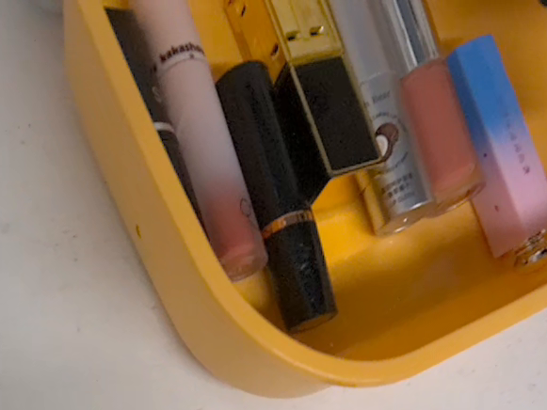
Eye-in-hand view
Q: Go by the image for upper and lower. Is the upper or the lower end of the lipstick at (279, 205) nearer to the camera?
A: Lower
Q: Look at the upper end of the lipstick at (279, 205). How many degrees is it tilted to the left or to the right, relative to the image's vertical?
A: 17 degrees left
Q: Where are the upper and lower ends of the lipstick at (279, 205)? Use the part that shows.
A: (238, 65) and (315, 325)
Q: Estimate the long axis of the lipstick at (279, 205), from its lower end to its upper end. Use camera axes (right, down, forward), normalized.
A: x=-0.33, y=-0.88, z=0.35
